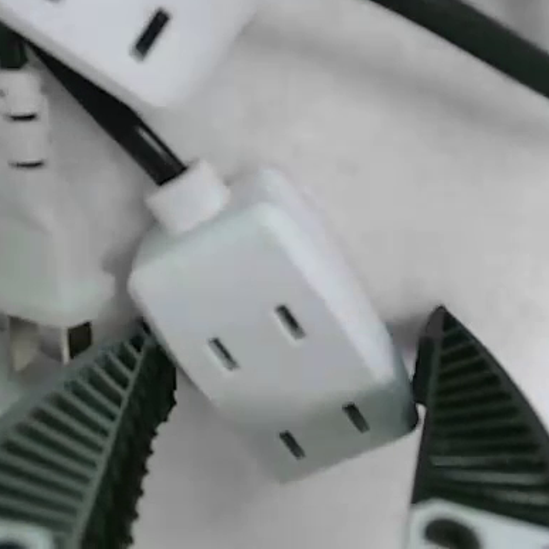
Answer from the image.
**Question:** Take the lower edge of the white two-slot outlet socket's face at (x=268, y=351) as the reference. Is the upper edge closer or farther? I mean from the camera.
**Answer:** closer

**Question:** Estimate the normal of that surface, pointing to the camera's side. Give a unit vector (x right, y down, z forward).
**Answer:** [-0.02, 0.56, -0.83]

